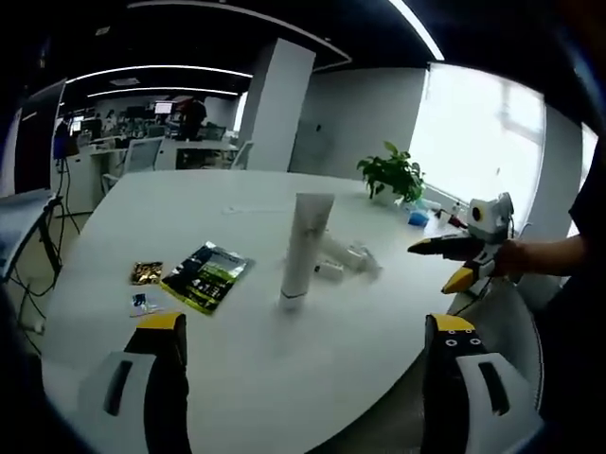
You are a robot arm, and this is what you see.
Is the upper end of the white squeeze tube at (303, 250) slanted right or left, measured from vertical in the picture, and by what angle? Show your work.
Ends: upper (319, 190); lower (288, 310)
Result: 15 degrees right
